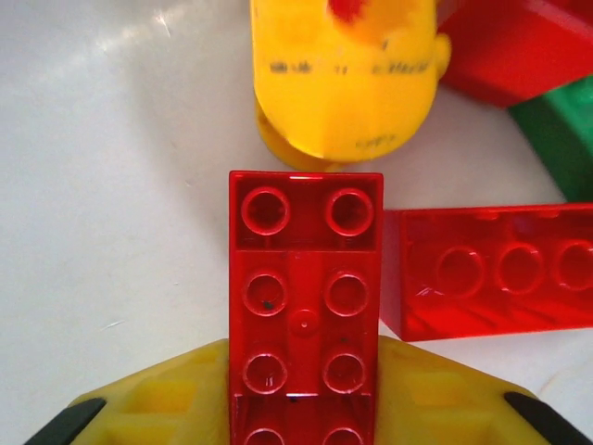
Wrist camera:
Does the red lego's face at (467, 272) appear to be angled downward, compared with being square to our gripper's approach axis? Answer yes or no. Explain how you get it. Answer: Normal (right, down, forward): x=0.11, y=-0.01, z=-0.99
Fingers: x=0.01, y=-0.43, z=0.90
Result: no
